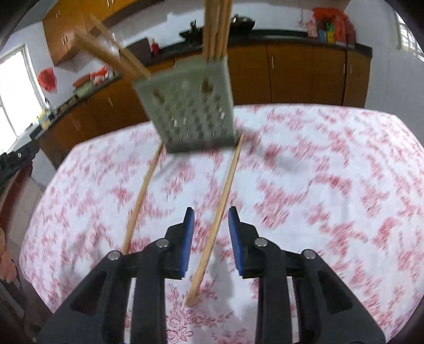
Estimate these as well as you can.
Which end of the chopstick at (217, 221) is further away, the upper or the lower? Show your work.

Ends: lower (188, 306); upper (242, 133)
Axis, upper to lower (right, down, forward): (-0.28, 0.74, -0.61)
Result: upper

